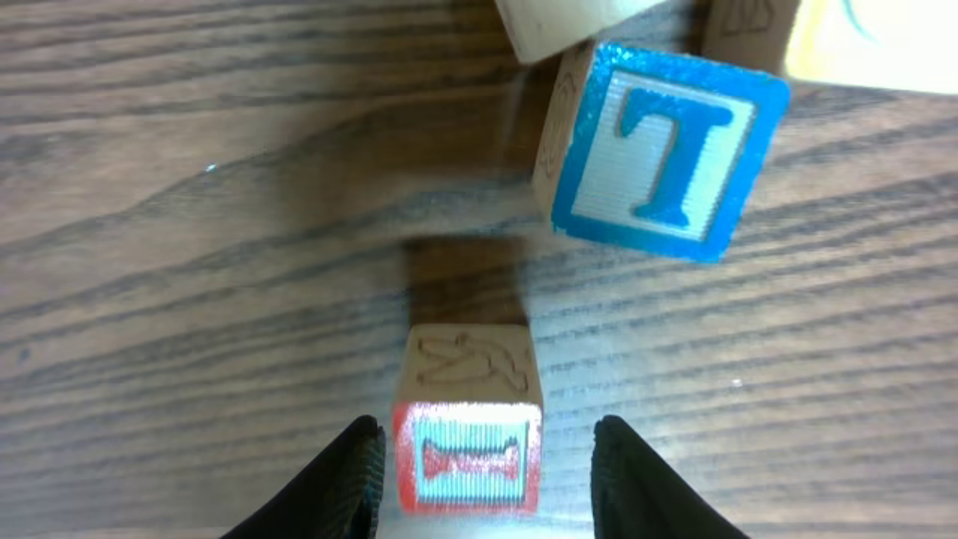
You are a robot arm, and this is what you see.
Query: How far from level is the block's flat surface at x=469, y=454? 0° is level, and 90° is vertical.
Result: 8°
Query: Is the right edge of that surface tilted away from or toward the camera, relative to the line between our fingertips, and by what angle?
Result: 0°
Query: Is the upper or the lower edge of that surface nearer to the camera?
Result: upper
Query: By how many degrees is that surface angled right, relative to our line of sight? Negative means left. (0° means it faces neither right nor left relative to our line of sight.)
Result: -2
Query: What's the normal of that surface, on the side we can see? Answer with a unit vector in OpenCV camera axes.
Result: (-0.01, 0.25, -0.97)
